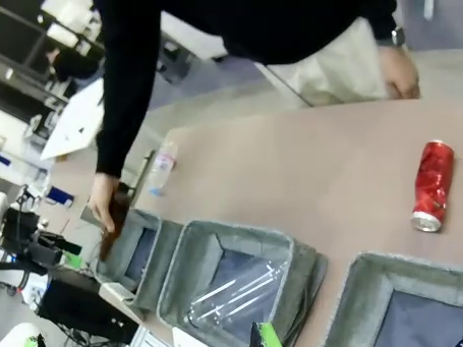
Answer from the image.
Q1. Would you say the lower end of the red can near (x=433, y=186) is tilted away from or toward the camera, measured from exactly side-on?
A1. toward

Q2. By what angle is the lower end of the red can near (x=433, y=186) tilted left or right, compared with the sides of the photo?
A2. left by 9 deg

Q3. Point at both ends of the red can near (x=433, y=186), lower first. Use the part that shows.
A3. (x=425, y=231) and (x=440, y=140)

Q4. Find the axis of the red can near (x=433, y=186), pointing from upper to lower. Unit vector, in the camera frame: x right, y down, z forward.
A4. [-0.34, 0.89, -0.29]

